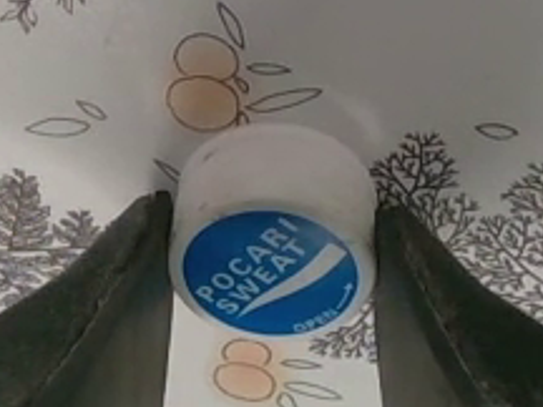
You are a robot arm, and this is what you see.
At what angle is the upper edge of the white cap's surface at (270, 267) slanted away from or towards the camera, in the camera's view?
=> 43 degrees towards
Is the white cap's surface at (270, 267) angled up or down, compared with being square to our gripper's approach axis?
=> up
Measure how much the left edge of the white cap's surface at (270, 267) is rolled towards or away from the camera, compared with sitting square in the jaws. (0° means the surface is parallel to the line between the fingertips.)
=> 1 degree away
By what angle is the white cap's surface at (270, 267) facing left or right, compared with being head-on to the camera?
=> 3 degrees left
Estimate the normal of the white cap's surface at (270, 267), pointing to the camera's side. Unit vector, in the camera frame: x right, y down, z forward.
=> (-0.03, 0.63, -0.78)
